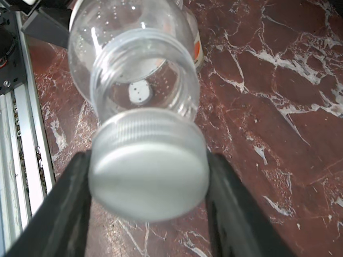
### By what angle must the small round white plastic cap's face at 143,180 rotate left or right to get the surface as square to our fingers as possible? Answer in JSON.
{"turn": "left", "degrees": 2}

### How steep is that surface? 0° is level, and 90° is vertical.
48 deg

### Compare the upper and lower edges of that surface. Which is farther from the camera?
lower

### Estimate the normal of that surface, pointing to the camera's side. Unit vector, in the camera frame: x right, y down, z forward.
x=0.09, y=0.59, z=-0.80

